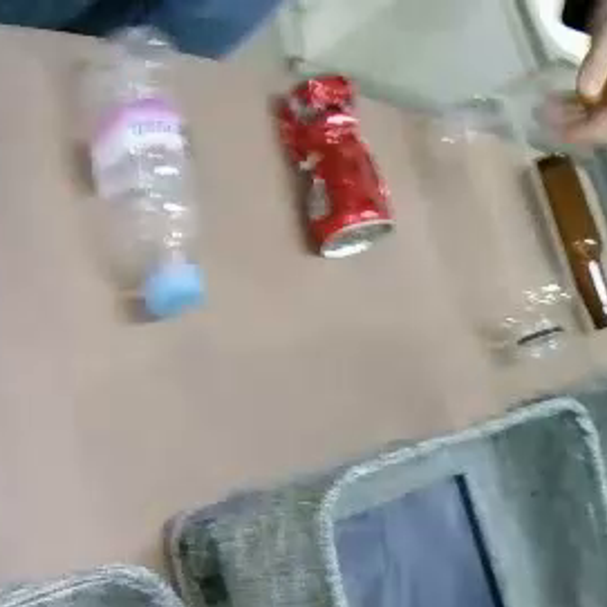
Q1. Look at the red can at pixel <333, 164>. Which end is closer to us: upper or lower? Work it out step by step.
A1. Ends: upper <305, 80>; lower <363, 249>
Axis, lower to upper (right, down, forward): x=-0.33, y=-0.89, z=0.30
Result: Lower.

